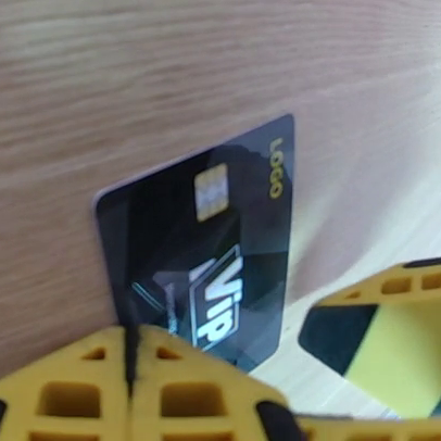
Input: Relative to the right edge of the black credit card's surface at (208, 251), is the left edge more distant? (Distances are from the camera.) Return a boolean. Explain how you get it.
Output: Normal (right, down, forward): [0.67, 0.39, -0.63]
Result: false
